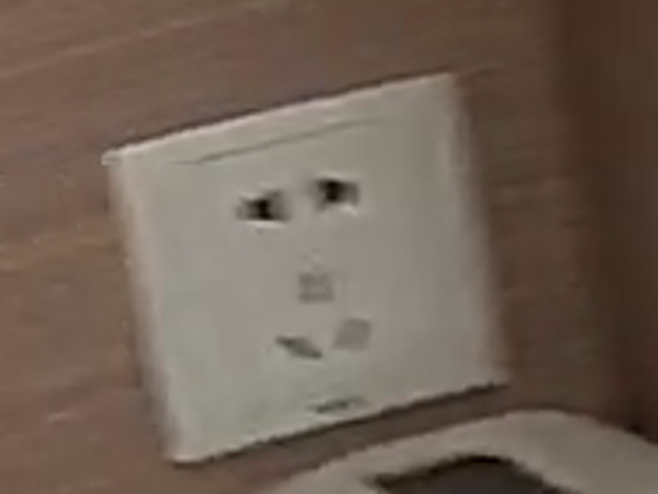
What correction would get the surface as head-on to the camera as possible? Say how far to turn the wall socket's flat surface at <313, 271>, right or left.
Turn it left by 7°.
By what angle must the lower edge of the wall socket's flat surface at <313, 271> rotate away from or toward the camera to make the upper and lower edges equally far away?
Turn it toward the camera by 2°.
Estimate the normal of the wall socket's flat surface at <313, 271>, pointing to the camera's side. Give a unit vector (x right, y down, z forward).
[0.13, 0.03, -0.99]
